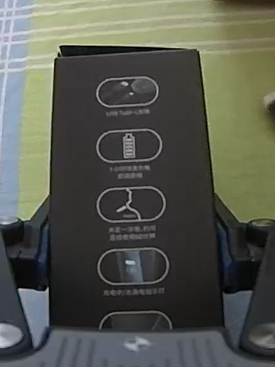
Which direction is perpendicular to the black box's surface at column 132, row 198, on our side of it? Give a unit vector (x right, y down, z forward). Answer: [-0.03, -0.22, -0.97]
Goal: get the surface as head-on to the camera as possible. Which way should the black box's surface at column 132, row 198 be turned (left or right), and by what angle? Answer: turn it right by 2 degrees
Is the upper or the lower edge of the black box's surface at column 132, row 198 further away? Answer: the upper edge
